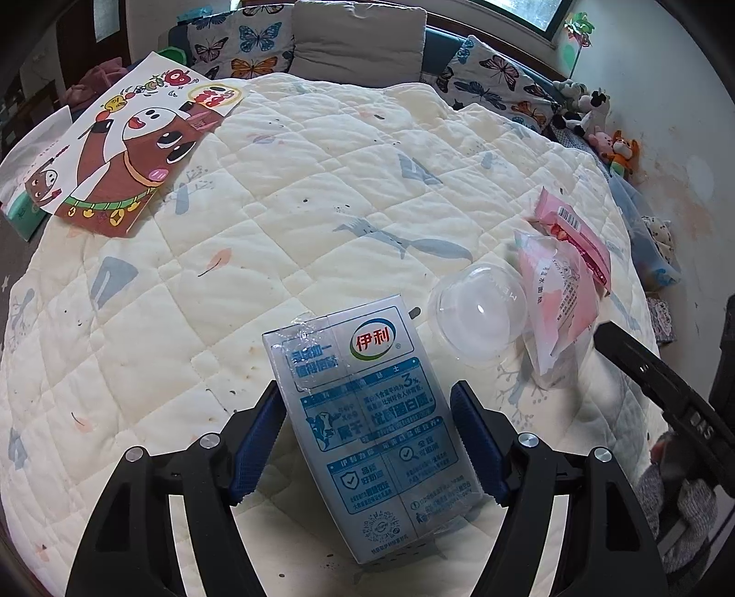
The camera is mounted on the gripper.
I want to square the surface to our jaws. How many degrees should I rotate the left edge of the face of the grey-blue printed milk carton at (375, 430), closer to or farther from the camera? turn it 11 degrees farther from the camera
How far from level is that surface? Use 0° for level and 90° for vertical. 3 degrees
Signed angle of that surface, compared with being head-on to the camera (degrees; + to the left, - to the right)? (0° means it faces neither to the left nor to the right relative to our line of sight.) -13
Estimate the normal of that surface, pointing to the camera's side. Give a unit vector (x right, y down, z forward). [0.20, -0.39, -0.90]
